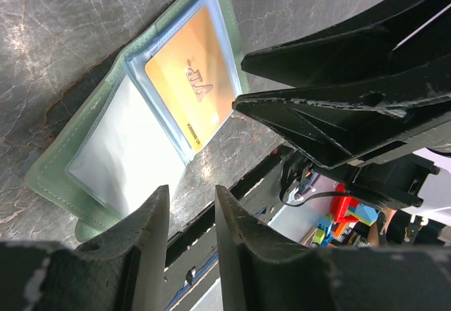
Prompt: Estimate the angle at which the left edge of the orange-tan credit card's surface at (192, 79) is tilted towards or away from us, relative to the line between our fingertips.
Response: 46° towards

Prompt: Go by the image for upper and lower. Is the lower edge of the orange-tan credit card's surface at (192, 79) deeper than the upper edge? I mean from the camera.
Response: Yes

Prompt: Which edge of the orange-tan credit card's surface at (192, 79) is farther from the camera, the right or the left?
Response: Right

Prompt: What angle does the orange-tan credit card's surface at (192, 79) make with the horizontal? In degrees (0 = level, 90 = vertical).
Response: 0°

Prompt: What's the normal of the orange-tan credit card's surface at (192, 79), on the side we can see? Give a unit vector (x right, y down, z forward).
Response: x=0.78, y=0.38, z=-0.50

